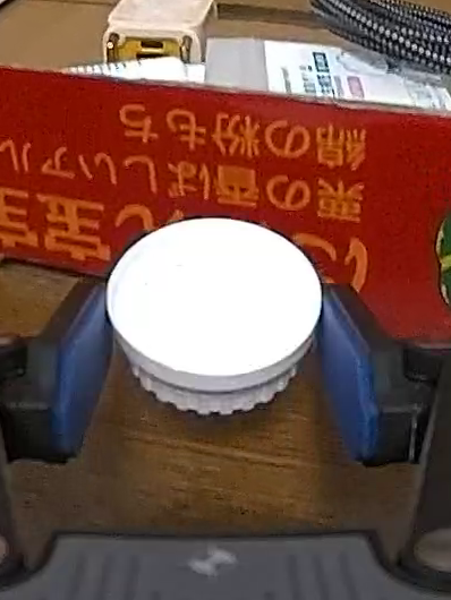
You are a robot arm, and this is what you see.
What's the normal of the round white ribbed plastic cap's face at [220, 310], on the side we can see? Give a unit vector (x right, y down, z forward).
(0.02, -0.63, -0.78)
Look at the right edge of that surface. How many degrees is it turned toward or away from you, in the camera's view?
Away by 1 degree
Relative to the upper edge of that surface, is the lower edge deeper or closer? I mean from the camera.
Closer
